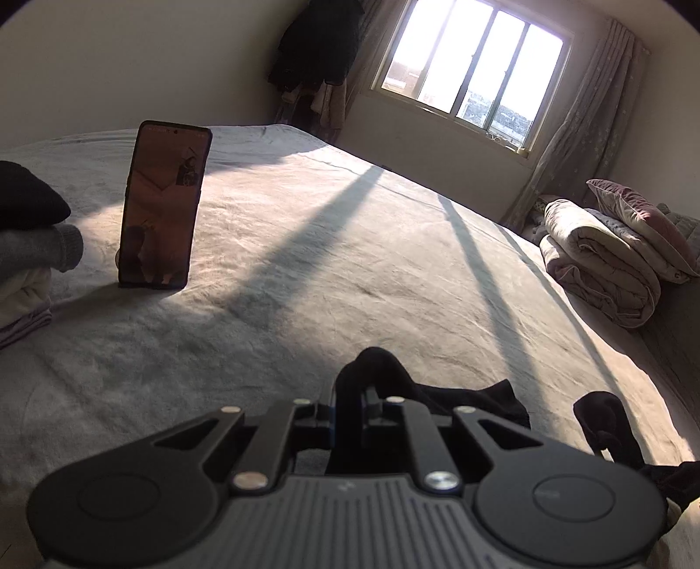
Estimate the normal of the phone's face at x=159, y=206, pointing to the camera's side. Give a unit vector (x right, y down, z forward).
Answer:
[0.52, 0.29, -0.80]
